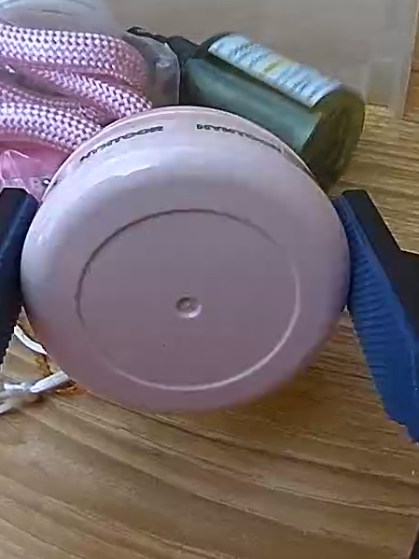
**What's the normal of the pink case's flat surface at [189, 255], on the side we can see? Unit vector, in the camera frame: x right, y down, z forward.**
(0.11, 0.49, -0.87)

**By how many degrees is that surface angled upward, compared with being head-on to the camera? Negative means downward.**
-27

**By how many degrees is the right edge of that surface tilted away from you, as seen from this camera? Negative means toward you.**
5

